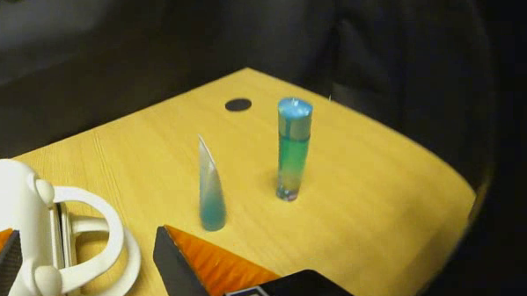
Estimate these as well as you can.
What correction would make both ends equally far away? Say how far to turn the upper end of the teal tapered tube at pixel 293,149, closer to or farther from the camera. Turn it 49° farther from the camera
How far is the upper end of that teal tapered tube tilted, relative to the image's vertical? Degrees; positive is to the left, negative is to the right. -5
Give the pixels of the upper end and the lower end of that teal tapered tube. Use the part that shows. 294,97 and 286,200
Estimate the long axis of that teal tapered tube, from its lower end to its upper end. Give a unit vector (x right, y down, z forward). (-0.03, -0.68, -0.73)
